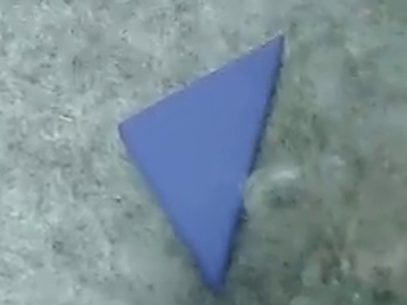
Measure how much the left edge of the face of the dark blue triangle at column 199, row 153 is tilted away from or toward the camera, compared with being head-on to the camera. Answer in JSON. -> {"direction": "away", "degrees": 2}
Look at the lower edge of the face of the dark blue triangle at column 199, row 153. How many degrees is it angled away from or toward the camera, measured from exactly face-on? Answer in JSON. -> {"direction": "toward", "degrees": 23}
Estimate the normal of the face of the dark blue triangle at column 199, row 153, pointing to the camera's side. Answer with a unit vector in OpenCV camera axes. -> (-0.02, -0.39, -0.92)
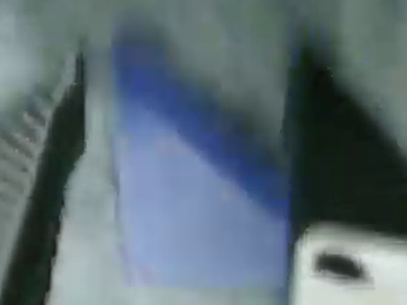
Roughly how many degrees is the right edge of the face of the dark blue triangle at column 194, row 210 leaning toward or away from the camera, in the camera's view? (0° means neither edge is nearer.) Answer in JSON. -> {"direction": "none", "degrees": 0}
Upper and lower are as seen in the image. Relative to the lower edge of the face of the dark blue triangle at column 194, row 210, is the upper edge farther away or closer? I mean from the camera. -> closer
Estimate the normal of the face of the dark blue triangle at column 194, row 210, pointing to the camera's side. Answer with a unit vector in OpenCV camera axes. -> (0.02, 0.54, -0.84)
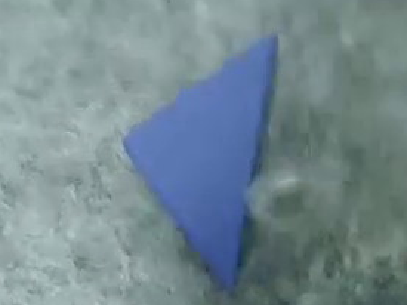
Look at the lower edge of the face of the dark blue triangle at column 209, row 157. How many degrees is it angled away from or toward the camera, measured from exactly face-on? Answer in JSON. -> {"direction": "toward", "degrees": 16}
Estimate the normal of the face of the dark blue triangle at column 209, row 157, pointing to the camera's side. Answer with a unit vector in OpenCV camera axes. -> (-0.06, -0.28, -0.96)
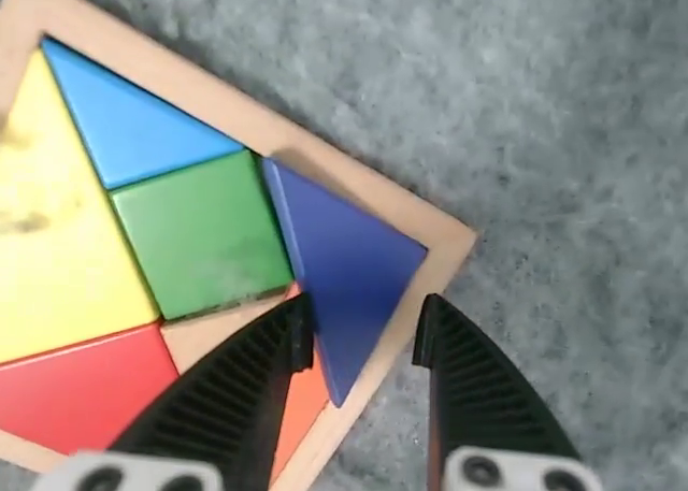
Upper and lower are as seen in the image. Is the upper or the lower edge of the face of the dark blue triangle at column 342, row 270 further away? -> the lower edge
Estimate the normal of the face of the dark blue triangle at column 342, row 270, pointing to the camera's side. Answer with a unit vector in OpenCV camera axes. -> (0.10, 0.28, -0.95)
